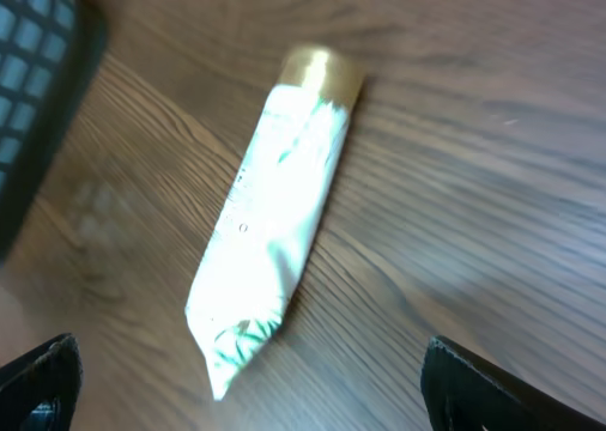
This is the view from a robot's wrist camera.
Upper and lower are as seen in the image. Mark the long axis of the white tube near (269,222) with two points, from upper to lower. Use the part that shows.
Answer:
(336,52) and (202,393)
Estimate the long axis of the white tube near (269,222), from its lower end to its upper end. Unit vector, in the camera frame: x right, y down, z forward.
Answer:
[0.37, -0.93, -0.07]
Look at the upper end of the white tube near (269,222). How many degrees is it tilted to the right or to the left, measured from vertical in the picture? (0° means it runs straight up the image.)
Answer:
21° to the right.
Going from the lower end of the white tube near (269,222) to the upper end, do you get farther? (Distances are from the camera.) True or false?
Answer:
False.
